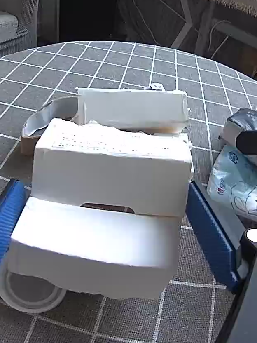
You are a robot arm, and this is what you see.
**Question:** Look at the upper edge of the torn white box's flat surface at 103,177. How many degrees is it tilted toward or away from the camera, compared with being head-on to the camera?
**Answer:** 4 degrees toward

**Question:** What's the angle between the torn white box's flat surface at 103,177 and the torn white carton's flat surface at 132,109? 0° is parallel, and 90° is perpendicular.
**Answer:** 11 degrees

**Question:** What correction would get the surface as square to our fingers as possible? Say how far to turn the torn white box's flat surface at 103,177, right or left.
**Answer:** Turn it 3 degrees right

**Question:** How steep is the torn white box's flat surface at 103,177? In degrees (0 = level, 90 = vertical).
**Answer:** 41 degrees

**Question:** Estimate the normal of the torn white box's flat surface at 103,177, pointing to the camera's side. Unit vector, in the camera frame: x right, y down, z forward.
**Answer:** x=0.06, y=0.04, z=-1.00

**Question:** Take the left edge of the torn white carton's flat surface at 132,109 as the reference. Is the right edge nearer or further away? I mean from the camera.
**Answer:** Further away

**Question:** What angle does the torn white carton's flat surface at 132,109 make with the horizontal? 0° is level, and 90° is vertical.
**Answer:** 40 degrees

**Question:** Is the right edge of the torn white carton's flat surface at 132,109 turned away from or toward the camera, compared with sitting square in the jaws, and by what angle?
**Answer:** 8 degrees away

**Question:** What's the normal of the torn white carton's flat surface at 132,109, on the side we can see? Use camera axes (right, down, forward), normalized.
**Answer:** x=0.24, y=0.04, z=-0.97

